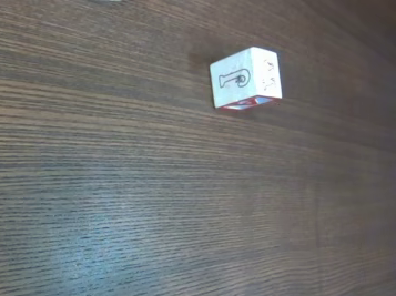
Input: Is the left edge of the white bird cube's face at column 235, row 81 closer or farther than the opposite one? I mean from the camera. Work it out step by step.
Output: Normal (right, down, forward): (-0.56, 0.04, -0.83)
Result: farther
